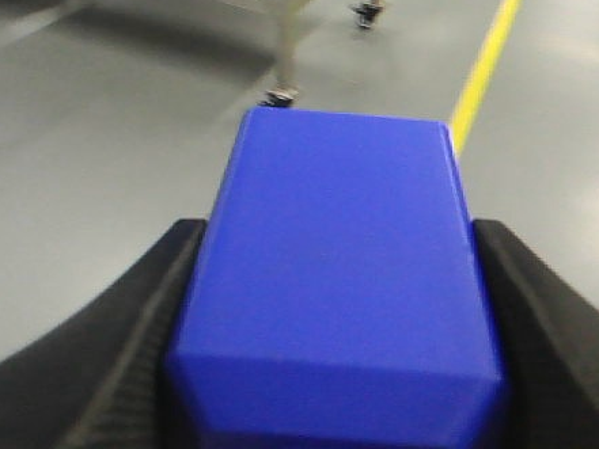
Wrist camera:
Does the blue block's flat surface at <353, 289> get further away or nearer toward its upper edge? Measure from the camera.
further away
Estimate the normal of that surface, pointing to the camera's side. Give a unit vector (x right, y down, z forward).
x=-0.02, y=-0.84, z=-0.53
